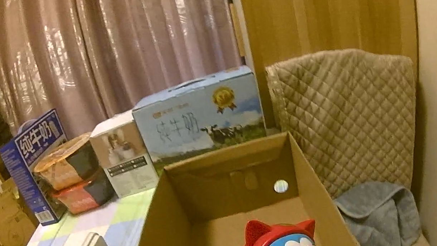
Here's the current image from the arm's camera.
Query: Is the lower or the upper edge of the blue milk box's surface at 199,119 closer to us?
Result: Upper.
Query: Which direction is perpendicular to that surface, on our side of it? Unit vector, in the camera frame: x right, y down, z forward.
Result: (0.03, 0.31, -0.95)
